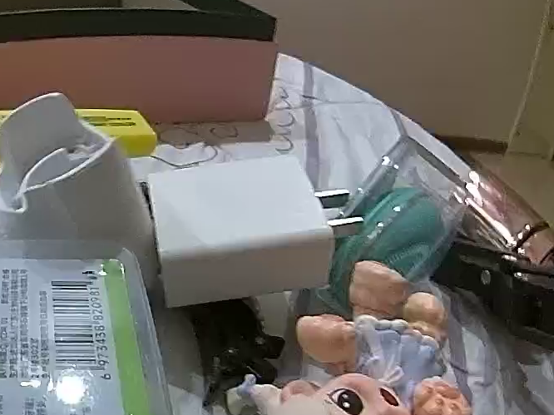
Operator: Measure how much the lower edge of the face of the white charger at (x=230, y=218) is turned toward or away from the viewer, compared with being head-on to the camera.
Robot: toward the viewer by 44 deg
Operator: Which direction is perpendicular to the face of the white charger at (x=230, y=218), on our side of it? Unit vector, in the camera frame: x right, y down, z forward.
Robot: x=0.10, y=-0.71, z=-0.70
